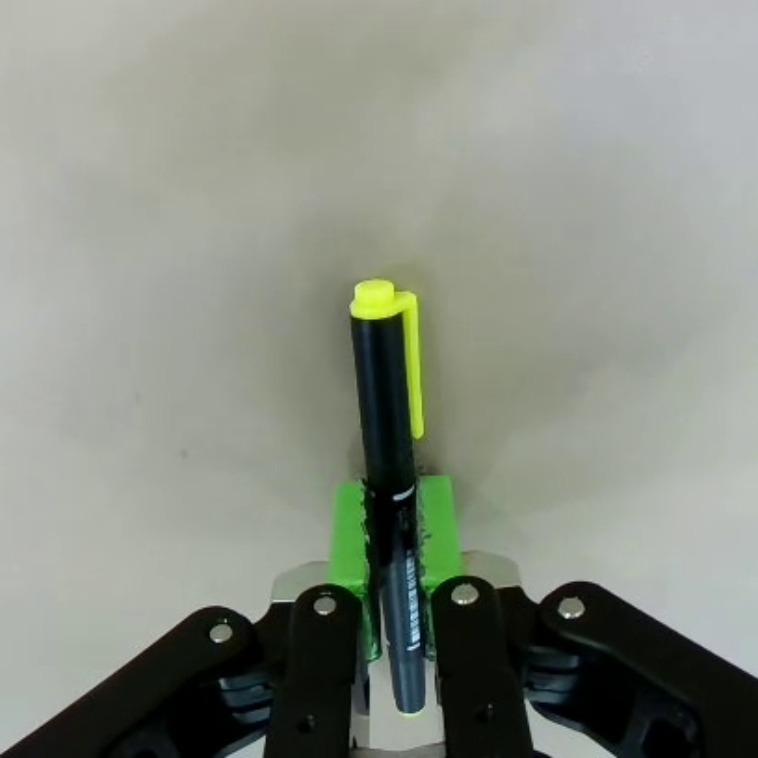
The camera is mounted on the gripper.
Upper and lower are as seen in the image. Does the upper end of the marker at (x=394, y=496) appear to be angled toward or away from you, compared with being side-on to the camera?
toward
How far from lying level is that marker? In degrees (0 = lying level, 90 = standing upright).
15 deg
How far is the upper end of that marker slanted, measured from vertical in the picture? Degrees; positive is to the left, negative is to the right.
4
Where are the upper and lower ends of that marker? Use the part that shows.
(x=379, y=280) and (x=406, y=713)
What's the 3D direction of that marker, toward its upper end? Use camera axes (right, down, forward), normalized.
[-0.07, -0.97, -0.22]
